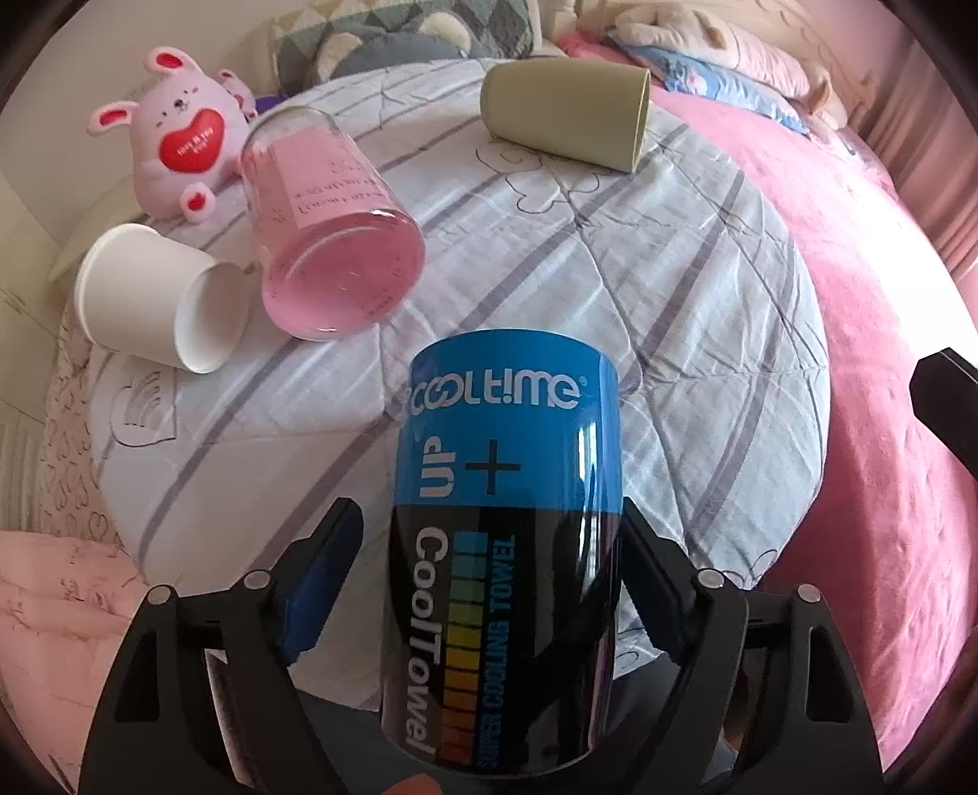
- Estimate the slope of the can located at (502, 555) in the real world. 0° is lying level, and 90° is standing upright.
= 1 deg
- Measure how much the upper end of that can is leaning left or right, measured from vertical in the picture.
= 6 deg right
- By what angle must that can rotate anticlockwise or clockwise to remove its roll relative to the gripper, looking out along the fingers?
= Turn it 8 deg anticlockwise
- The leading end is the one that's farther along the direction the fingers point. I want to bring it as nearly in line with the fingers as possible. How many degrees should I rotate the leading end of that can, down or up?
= Turn it 53 deg down
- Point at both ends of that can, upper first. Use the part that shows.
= (522, 330) and (472, 773)
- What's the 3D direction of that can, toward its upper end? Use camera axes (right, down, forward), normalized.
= [0.10, -0.92, 0.37]
